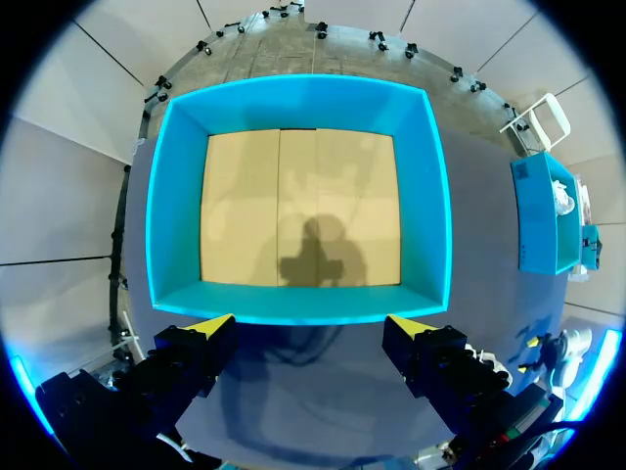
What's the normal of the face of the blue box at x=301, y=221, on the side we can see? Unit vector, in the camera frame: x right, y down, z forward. x=0.02, y=-0.03, z=-1.00
